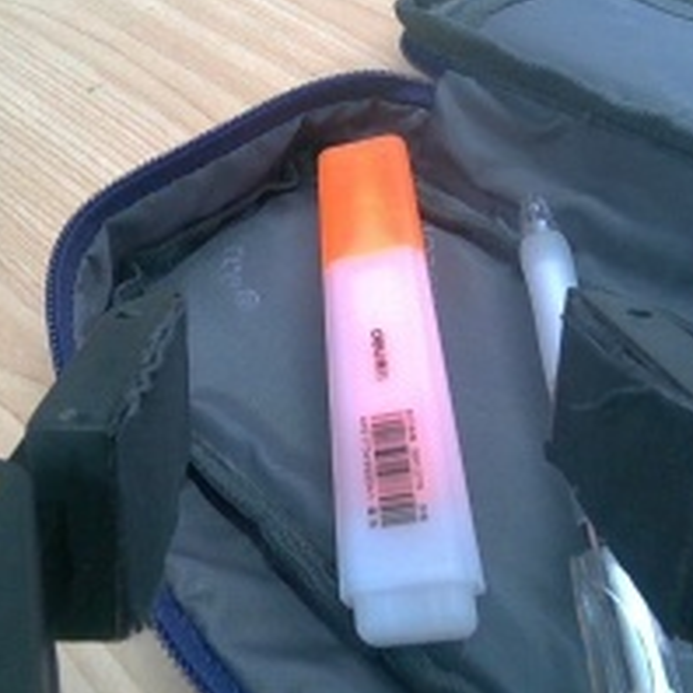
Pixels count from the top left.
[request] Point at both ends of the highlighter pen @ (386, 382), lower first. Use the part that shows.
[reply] (417, 642) and (357, 140)
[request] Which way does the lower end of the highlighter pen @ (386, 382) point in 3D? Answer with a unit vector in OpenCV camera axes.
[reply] x=0.07, y=0.84, z=-0.54
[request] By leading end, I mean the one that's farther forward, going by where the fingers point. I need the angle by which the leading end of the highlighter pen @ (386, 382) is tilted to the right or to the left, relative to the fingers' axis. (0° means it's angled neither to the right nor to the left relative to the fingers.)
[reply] To the left by 3 degrees.
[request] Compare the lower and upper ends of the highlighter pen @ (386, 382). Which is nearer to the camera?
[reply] The lower end.
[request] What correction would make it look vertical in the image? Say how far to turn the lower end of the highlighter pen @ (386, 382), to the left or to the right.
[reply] Turn it to the left by 7 degrees.
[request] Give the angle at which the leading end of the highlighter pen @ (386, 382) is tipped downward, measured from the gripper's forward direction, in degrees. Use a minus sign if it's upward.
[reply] -36
